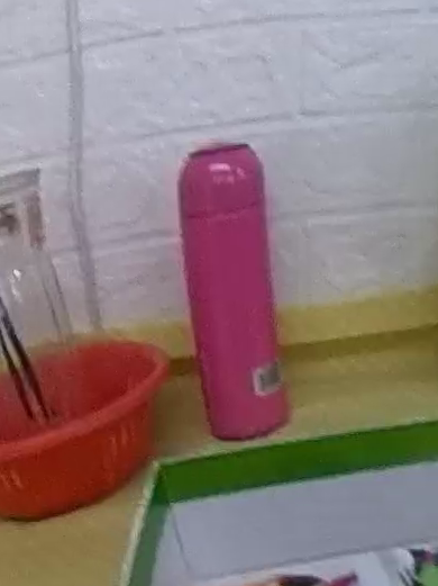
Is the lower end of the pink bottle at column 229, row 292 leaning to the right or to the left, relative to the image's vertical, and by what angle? Right by 6 deg
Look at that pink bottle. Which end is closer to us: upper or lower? Upper
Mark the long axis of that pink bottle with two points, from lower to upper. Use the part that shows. column 249, row 440 and column 219, row 143
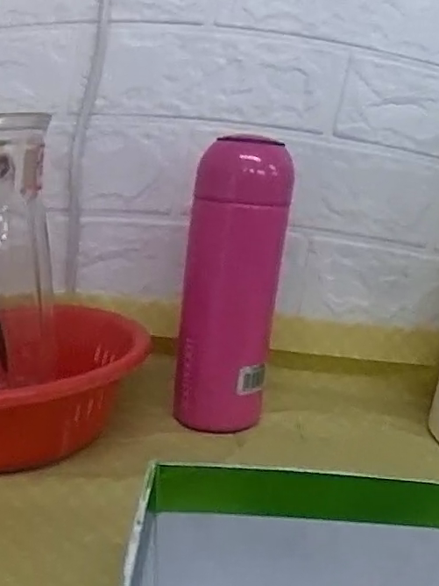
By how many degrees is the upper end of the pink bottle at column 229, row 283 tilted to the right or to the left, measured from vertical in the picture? Right by 7 deg
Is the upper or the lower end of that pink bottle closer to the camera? Upper
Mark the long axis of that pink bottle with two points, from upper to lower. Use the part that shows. column 251, row 135 and column 214, row 433
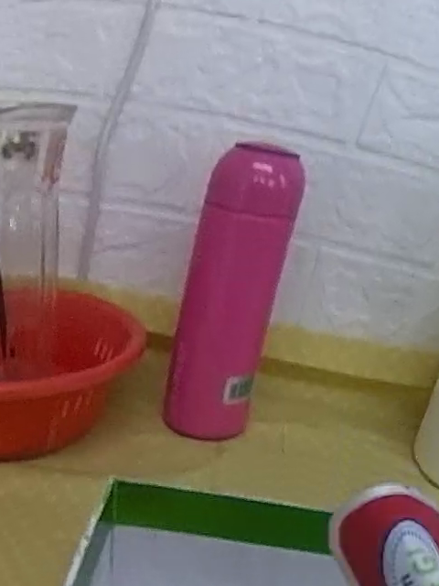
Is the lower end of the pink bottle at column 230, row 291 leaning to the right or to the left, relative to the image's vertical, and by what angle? Left by 13 deg
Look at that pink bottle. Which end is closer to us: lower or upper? Upper
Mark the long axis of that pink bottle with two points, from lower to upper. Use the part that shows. column 201, row 440 and column 269, row 144
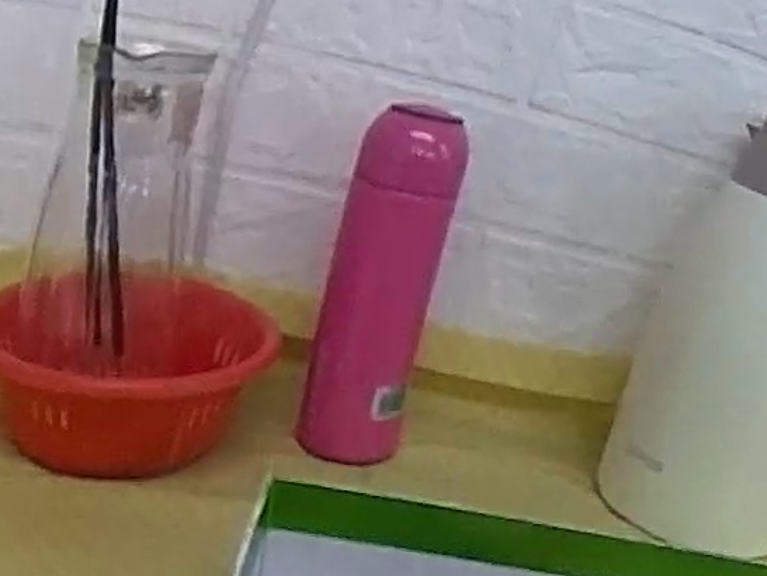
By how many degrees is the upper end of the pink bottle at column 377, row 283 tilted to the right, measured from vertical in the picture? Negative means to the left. 15
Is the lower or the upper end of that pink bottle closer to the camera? Upper
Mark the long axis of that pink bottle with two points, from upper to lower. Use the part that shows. column 431, row 106 and column 335, row 463
